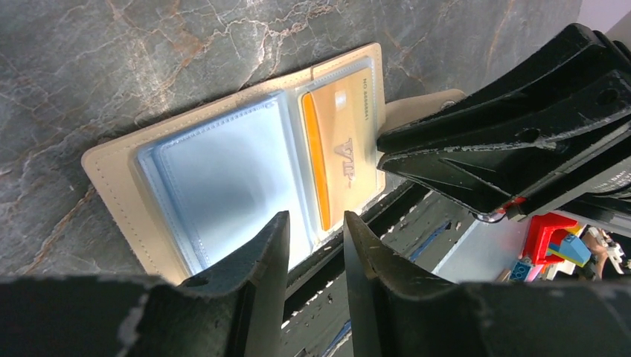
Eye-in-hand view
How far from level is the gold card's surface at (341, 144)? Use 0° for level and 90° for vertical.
1 degree

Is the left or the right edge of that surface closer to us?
left

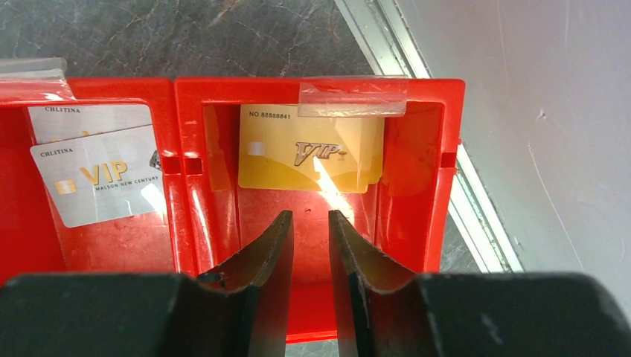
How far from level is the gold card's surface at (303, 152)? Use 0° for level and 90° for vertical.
1 degree

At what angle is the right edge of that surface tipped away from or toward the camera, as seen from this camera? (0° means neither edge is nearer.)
away by 5 degrees

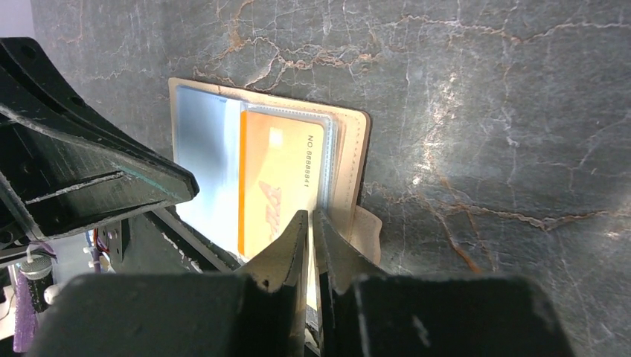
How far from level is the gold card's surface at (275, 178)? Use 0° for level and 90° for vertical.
2 degrees

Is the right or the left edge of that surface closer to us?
right

